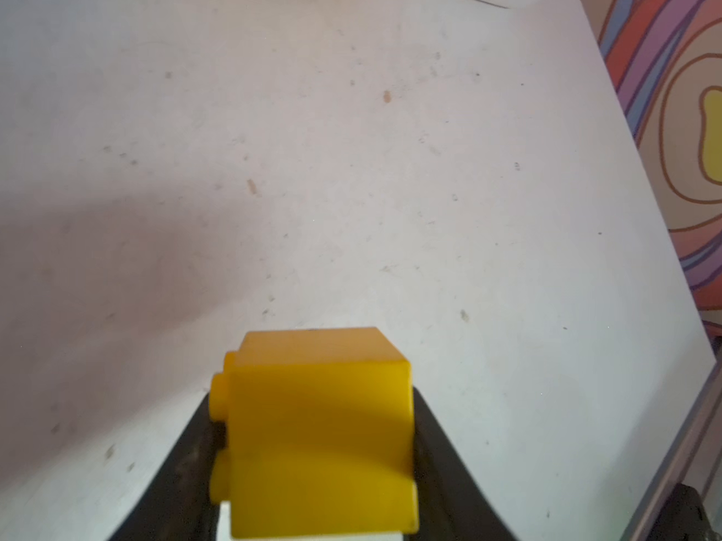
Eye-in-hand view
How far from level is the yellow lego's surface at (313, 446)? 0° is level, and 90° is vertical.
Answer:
24 degrees.
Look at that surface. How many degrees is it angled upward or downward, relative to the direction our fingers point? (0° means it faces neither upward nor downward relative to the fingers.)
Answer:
Upward by 33 degrees.
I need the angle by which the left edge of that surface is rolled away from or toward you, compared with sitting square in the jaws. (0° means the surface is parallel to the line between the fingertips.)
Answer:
Toward me by 2 degrees.
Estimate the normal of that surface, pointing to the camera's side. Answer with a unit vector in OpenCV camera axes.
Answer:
x=0.21, y=0.04, z=-0.98
